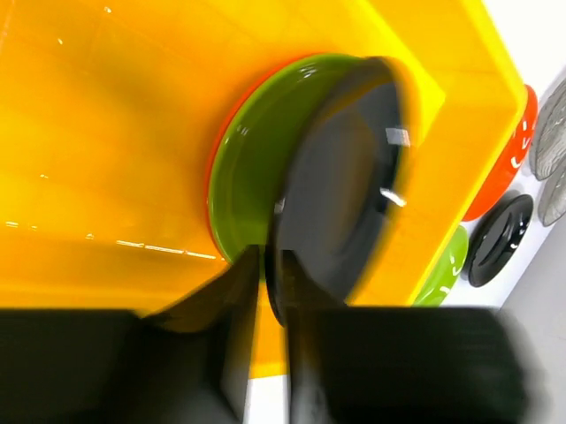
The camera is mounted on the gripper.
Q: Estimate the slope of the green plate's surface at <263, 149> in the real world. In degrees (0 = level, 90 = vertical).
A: 3°
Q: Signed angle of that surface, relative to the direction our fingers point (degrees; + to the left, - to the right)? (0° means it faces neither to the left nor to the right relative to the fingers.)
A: -37
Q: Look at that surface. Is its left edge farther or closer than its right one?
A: closer
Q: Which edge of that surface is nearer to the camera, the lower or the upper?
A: upper
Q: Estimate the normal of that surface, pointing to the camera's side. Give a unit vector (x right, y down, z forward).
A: [0.58, 0.44, -0.69]
